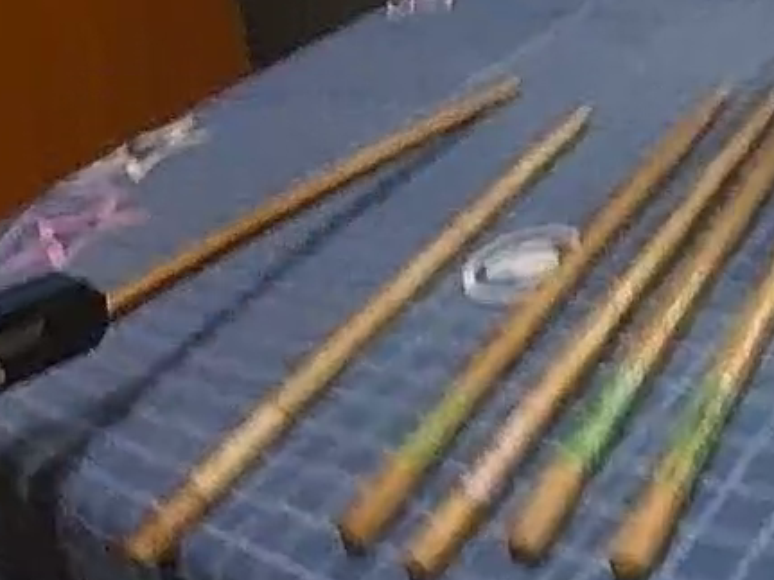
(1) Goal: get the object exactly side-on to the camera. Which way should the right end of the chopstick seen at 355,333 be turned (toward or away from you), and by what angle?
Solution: Turn it toward me by 45 deg
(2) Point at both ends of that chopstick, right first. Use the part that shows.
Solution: 591,112 and 135,565
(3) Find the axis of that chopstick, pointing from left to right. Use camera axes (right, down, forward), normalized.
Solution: x=0.54, y=-0.49, z=0.68
